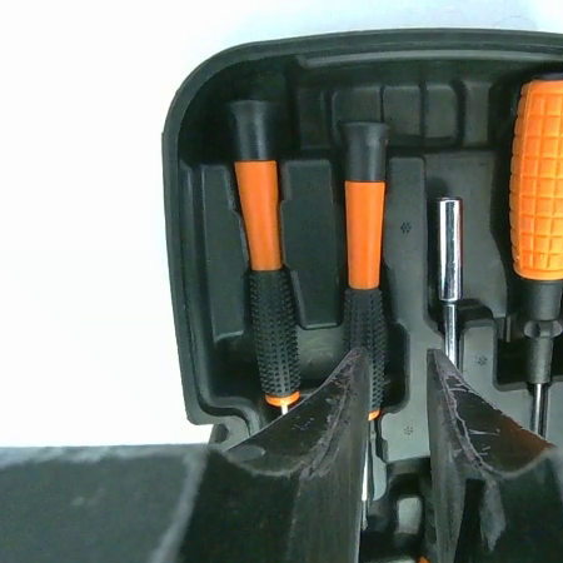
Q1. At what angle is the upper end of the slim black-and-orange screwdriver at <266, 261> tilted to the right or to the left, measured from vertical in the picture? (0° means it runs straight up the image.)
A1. to the left by 6°

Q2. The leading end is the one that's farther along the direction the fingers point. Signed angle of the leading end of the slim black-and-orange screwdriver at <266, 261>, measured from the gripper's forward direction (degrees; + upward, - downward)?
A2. 58

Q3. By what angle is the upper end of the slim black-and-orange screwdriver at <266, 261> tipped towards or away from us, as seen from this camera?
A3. towards us by 14°

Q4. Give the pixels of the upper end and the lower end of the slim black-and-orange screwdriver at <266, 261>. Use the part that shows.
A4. <248, 100> and <283, 412>

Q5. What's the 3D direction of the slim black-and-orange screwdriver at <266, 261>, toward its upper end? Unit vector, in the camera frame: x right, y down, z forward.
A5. [-0.10, -0.96, -0.26]

